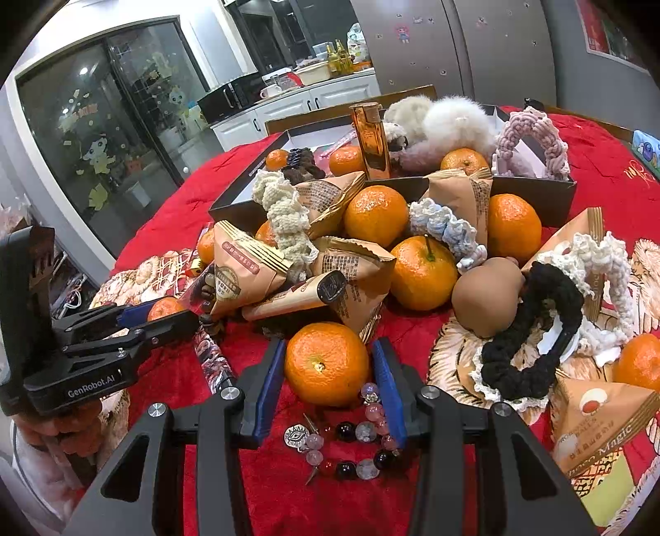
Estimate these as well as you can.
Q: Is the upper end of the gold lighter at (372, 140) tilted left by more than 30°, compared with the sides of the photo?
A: no
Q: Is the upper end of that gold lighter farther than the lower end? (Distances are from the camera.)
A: no
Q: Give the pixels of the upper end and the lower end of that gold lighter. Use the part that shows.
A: (362, 103) and (381, 179)
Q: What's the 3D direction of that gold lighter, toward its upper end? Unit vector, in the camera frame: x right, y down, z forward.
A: (-0.29, -0.68, -0.68)
